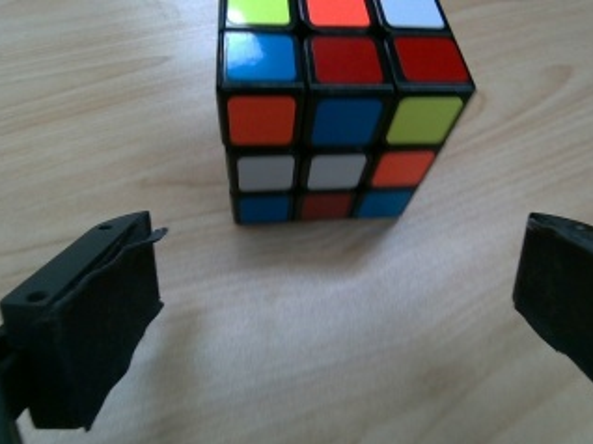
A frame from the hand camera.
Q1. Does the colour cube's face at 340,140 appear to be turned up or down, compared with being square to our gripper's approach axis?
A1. Down.

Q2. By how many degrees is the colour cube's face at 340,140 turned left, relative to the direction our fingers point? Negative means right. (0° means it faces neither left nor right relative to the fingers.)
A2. -7

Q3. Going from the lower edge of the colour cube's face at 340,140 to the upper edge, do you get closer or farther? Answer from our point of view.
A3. Closer.

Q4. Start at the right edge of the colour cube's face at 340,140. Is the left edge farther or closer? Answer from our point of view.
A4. Closer.

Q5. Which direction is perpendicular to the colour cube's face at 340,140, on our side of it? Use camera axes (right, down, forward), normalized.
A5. [0.09, 0.86, -0.50]

